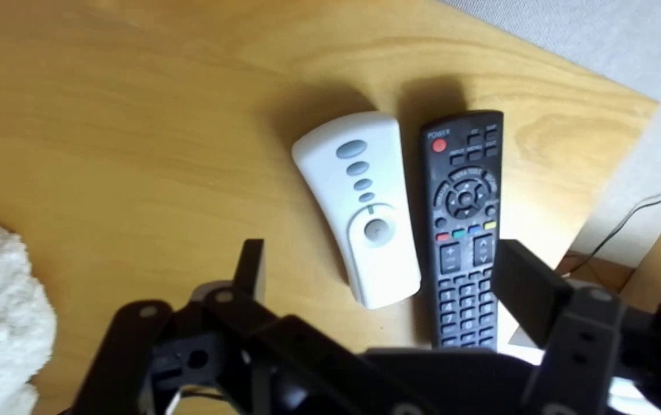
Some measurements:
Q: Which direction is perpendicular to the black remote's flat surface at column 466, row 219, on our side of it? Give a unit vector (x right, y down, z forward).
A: x=0.23, y=0.39, z=-0.89
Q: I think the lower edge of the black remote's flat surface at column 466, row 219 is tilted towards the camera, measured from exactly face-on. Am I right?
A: No.
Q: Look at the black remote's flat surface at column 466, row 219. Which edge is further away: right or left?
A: The right edge.
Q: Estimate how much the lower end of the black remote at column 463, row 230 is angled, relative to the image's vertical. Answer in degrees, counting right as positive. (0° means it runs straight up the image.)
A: -1
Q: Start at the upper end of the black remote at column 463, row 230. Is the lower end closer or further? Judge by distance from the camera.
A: Further.
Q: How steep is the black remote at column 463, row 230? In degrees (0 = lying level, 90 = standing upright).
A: 0°.
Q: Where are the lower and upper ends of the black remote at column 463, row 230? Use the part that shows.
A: column 462, row 351 and column 465, row 111
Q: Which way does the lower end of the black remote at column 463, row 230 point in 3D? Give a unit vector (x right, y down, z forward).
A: x=0.12, y=0.89, z=0.43
